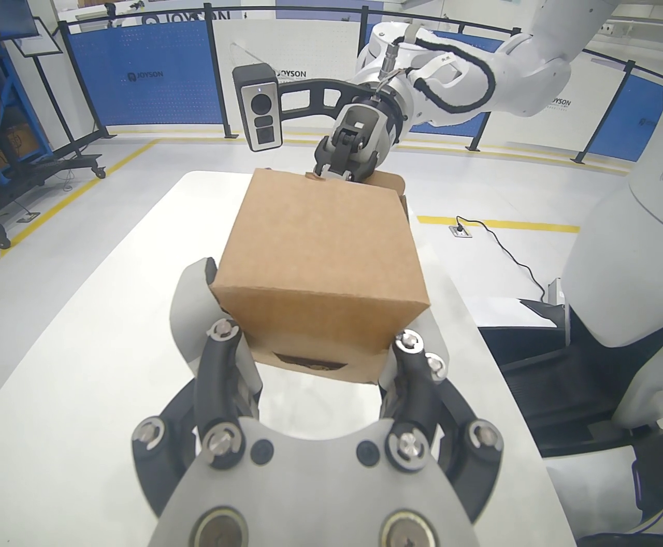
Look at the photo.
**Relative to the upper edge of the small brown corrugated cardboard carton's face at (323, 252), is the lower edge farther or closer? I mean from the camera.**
Closer.

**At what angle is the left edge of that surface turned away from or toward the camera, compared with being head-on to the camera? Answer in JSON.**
{"direction": "toward", "degrees": 5}

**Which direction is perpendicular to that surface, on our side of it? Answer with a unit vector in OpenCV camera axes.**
(0.10, -0.52, -0.85)

